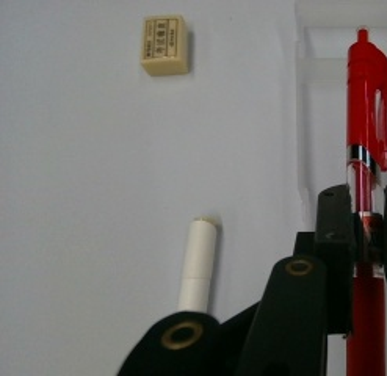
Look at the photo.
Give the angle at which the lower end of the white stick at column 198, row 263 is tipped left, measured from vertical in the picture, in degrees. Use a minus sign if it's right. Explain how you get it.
Ends: lower column 192, row 311; upper column 205, row 218
Result: 8
